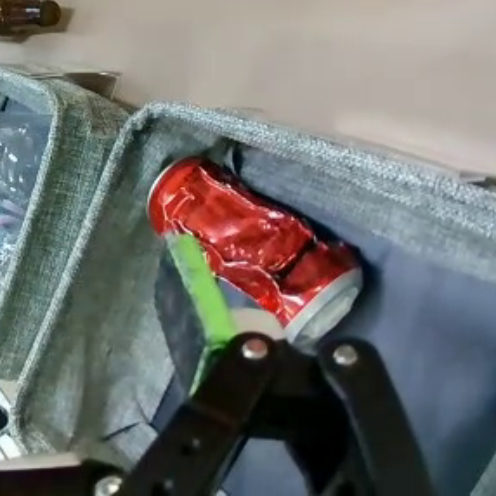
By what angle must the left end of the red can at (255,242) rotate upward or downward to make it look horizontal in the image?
turn it downward by 38°

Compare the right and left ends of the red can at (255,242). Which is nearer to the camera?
the right end

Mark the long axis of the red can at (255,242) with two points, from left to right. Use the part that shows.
(163,170) and (345,314)

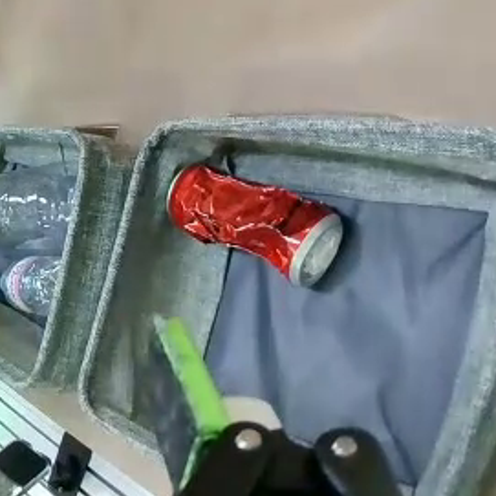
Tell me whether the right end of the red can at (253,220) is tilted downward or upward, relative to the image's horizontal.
downward

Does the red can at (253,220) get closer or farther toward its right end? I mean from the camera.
closer

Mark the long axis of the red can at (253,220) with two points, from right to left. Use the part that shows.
(337,251) and (169,190)

